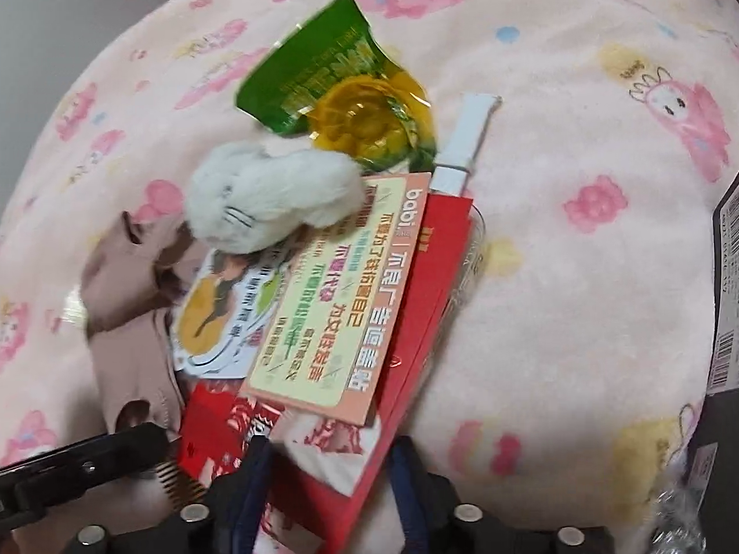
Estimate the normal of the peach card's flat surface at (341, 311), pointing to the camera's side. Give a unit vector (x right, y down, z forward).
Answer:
[-0.34, -0.53, -0.78]
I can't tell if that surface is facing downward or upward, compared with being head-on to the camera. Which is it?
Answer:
up
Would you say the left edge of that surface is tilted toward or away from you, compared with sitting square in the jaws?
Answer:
away
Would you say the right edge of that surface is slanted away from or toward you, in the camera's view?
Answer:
toward
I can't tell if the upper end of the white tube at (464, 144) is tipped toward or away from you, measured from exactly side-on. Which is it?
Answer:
away
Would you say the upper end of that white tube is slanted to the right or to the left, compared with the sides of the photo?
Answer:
right
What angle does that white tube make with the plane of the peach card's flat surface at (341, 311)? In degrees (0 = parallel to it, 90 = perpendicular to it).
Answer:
8 degrees
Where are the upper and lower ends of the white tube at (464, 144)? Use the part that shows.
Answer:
(484, 90) and (442, 198)
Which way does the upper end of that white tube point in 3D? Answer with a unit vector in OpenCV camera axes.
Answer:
[0.41, -0.88, 0.24]
